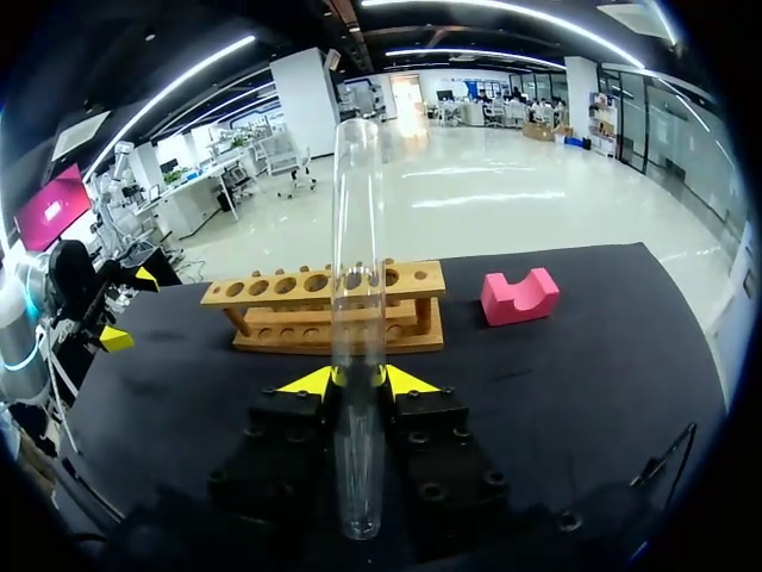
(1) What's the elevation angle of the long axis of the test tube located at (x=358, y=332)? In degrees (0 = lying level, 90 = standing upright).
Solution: 41°
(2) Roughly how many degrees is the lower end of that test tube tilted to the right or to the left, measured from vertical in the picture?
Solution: to the right by 1°
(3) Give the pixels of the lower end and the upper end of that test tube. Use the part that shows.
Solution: (x=363, y=539) and (x=357, y=119)
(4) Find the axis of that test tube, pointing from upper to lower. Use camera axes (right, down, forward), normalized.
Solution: x=0.02, y=0.99, z=-0.12
